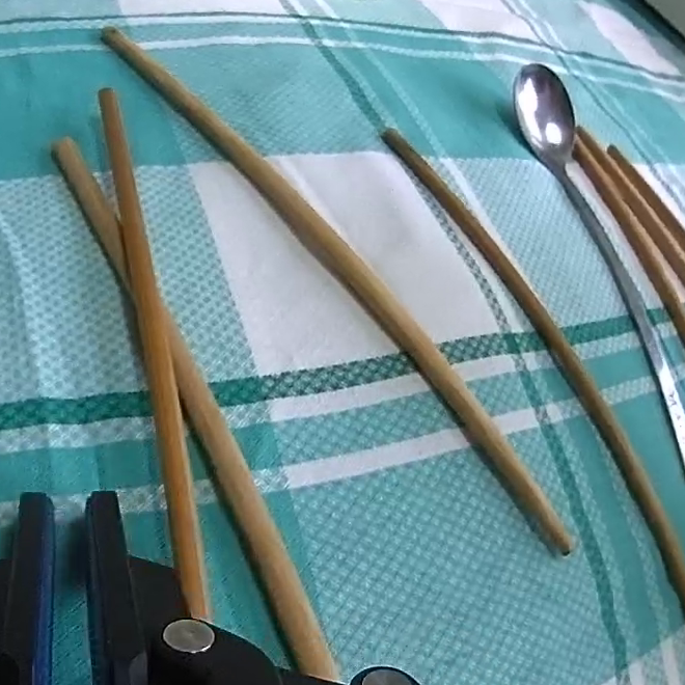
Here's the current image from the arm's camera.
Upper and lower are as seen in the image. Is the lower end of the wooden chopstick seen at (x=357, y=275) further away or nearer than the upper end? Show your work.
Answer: Ends: lower (x=566, y=555); upper (x=103, y=30)
Axis, upper to lower (right, down, forward): [0.62, 0.74, -0.27]
Result: nearer
